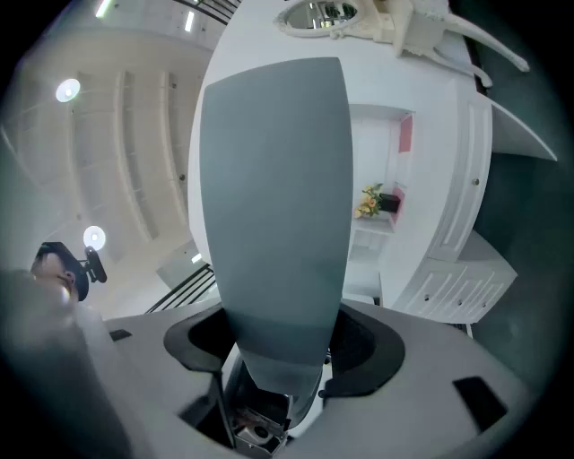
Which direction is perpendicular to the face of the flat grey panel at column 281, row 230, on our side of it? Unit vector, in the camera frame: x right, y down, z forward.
[-0.10, 0.21, -0.97]
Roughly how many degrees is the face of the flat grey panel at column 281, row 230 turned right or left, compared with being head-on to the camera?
left by 9°
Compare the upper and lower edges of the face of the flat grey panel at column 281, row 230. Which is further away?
lower
